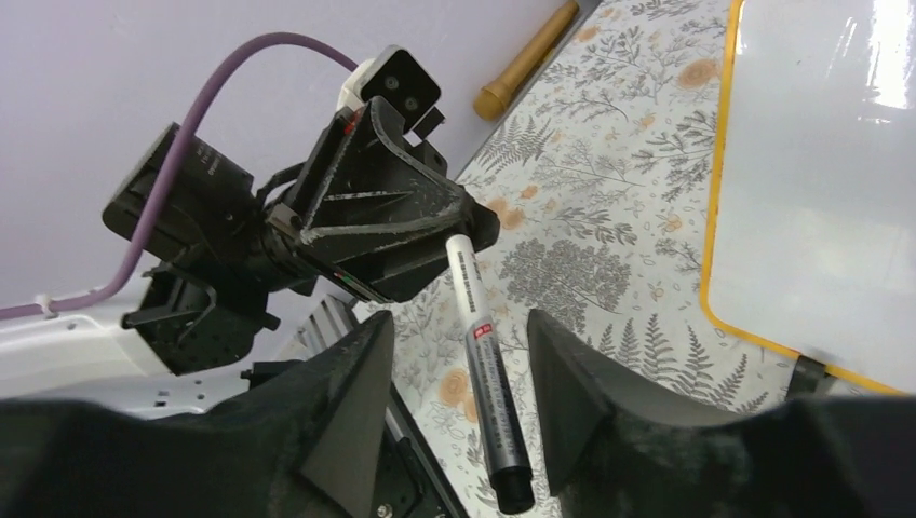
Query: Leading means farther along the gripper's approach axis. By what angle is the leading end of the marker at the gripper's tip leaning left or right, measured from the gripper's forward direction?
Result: Left by 8 degrees.
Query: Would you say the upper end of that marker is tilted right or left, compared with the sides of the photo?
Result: Left.
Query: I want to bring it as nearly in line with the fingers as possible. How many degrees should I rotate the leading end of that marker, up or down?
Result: Turn it up by 11 degrees.
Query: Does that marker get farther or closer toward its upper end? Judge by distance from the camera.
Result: Farther.
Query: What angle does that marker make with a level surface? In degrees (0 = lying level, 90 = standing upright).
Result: 3 degrees.
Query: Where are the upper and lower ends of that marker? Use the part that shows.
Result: column 457, row 234 and column 520, row 512
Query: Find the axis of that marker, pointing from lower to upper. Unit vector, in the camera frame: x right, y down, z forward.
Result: [-0.13, -0.62, 0.77]
